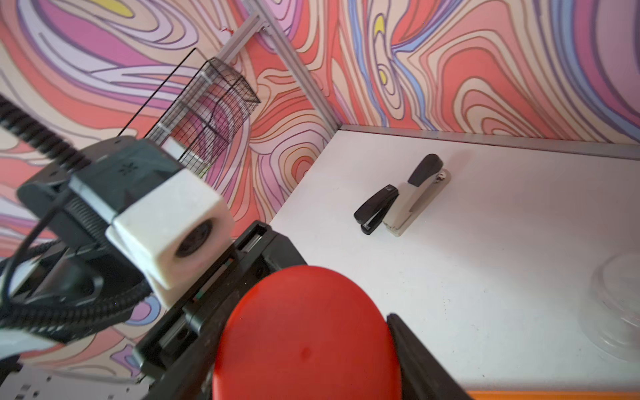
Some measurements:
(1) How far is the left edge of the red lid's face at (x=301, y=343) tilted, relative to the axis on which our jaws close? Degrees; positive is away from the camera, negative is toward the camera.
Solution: -1
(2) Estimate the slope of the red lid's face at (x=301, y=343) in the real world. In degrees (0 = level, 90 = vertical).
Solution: 38°
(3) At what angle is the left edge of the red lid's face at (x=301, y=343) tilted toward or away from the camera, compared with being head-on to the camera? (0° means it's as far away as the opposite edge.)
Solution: 0°
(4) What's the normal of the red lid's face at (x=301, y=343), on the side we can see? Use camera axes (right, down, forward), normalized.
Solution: [0.06, -0.56, -0.82]
